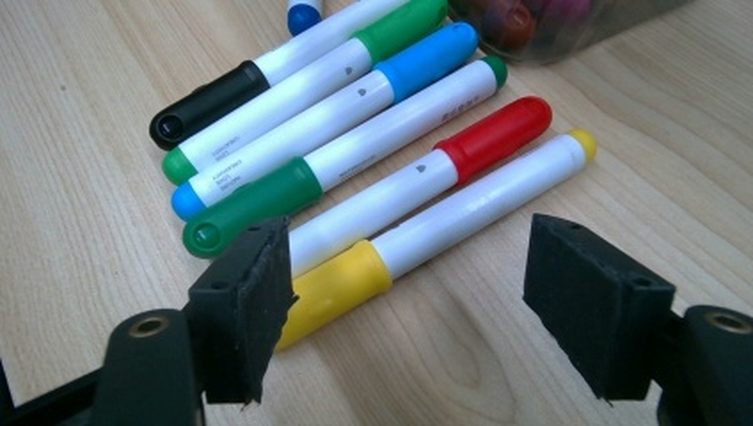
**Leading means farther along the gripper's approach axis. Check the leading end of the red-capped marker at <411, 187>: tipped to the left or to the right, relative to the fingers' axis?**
Right

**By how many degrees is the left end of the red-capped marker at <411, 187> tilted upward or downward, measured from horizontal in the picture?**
Down by 30°

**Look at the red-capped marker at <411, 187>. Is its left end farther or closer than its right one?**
Closer

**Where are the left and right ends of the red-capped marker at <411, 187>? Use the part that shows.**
<284, 260> and <549, 107>

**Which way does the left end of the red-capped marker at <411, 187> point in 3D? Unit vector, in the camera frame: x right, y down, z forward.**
[-0.85, 0.49, -0.19]

